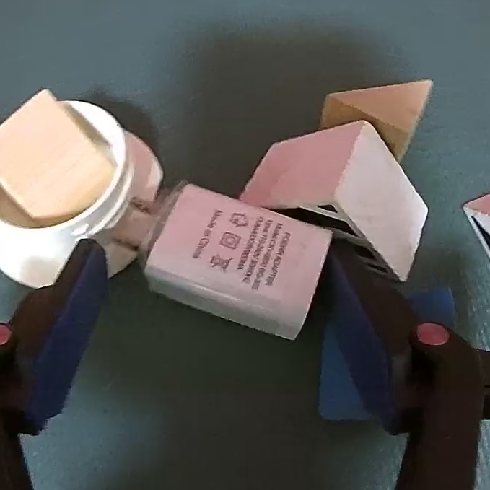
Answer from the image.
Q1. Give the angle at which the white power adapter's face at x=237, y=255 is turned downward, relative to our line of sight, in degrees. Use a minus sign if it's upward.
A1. -17

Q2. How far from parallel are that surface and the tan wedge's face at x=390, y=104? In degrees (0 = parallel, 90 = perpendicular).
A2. 4°

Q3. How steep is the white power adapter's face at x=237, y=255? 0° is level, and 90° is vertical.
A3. 7°

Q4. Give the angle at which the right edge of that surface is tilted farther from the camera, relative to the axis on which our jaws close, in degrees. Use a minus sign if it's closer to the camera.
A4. -3

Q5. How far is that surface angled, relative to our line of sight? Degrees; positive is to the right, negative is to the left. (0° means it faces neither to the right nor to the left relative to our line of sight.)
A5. 1

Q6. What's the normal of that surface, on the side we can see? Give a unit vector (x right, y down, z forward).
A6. (0.02, -0.32, -0.95)

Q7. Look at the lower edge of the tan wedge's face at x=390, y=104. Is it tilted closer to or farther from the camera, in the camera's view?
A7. Closer

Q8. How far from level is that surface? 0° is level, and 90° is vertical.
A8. 4°

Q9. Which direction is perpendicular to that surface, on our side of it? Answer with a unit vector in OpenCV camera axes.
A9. (-0.02, -0.36, -0.93)

